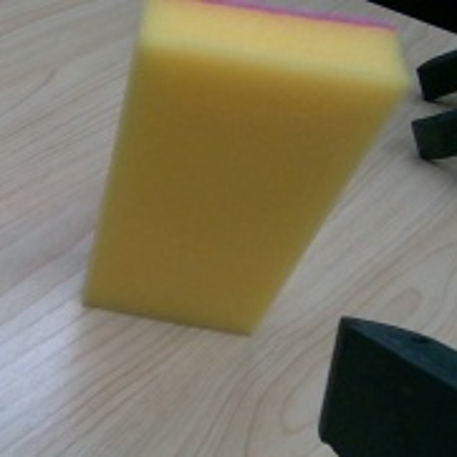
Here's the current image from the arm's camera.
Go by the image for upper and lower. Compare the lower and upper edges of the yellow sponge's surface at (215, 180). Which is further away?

The lower edge

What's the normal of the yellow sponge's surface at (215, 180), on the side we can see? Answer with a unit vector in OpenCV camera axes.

[0.06, 0.66, -0.75]

